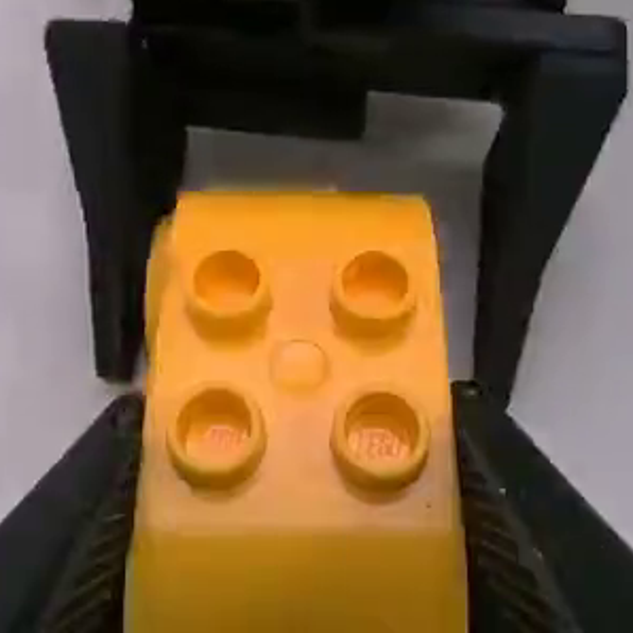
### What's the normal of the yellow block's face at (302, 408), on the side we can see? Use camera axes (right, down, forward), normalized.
(0.02, -0.44, -0.90)

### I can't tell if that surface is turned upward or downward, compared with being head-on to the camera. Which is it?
Up

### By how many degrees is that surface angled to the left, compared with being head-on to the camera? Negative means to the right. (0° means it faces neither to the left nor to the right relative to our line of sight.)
0

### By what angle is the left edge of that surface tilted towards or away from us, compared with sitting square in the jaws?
0°

